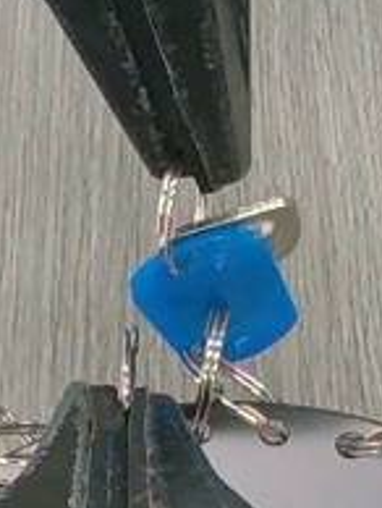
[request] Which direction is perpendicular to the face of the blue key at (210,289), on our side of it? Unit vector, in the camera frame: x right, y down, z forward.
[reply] x=0.20, y=0.38, z=-0.90
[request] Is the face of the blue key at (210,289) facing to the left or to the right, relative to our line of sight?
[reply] Right.
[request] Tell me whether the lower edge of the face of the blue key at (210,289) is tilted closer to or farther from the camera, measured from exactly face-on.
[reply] Farther.
